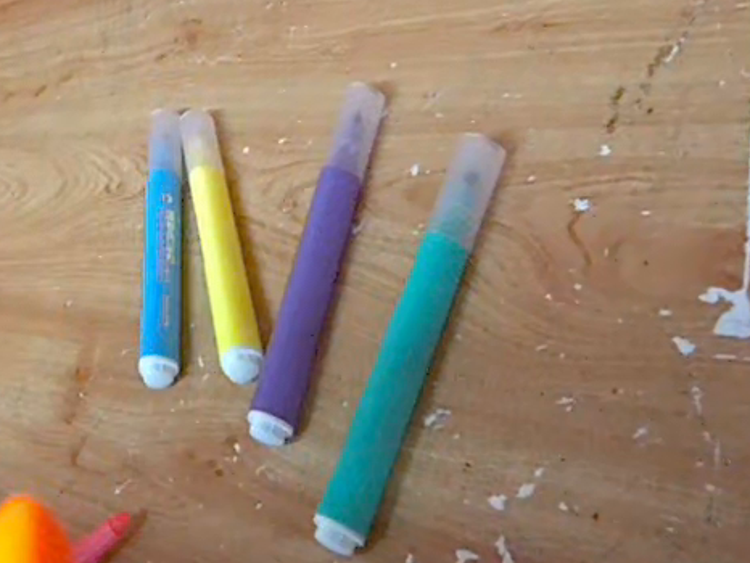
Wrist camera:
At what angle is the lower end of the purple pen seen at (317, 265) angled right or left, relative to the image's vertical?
16° left

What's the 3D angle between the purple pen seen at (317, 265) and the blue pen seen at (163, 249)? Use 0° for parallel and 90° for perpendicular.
21°

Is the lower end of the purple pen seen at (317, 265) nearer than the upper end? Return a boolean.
true

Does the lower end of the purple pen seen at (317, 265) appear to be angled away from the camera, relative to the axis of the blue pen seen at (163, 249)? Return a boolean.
true

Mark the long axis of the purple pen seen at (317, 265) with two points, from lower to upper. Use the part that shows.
(266, 444) and (368, 85)

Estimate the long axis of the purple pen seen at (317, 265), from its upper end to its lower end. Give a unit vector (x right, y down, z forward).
(-0.24, 0.86, -0.45)

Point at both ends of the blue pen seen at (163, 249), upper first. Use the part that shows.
(167, 111) and (159, 388)

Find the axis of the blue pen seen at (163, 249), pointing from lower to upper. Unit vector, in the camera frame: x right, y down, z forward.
(-0.09, -0.79, 0.61)

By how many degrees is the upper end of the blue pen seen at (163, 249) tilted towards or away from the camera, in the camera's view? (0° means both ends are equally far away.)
40° away from the camera

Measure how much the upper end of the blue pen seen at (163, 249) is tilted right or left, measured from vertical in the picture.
2° right

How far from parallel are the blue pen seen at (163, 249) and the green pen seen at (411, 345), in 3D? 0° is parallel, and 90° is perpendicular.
30°

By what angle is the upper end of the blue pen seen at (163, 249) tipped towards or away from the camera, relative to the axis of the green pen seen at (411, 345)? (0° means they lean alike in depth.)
21° away from the camera

